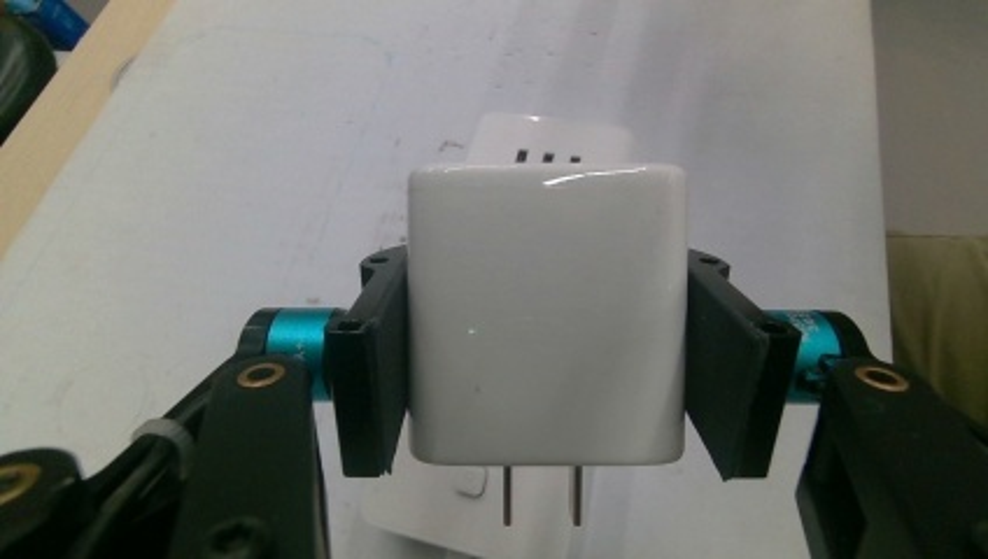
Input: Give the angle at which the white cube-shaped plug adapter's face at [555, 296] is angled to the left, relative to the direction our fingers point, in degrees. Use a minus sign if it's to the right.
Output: 2
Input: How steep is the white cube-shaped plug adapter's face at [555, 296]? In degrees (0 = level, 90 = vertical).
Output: 25 degrees
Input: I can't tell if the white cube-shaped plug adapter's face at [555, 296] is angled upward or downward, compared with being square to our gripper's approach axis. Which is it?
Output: up
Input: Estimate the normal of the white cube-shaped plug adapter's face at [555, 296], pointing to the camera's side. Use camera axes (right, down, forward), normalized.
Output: (-0.04, 0.01, -1.00)
